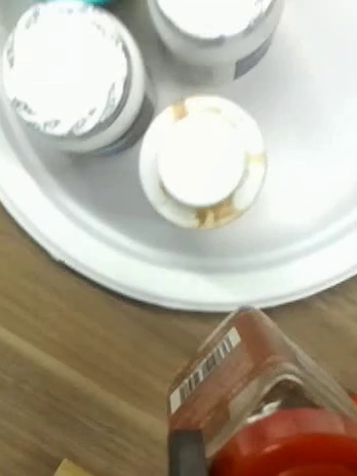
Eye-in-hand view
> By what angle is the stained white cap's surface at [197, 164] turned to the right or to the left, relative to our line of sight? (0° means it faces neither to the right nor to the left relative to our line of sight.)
3° left
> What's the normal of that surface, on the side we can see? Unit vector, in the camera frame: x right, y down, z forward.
[-0.08, 0.09, -0.99]
